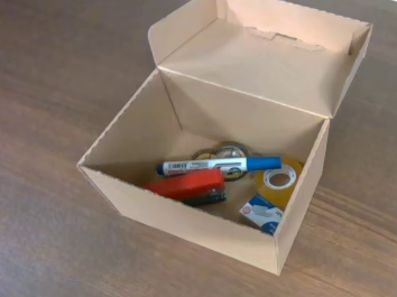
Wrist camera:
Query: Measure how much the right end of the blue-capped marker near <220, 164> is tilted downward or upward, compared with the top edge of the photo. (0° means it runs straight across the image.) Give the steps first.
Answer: Ends: right <281, 162>; left <157, 167>
Result: up by 2°
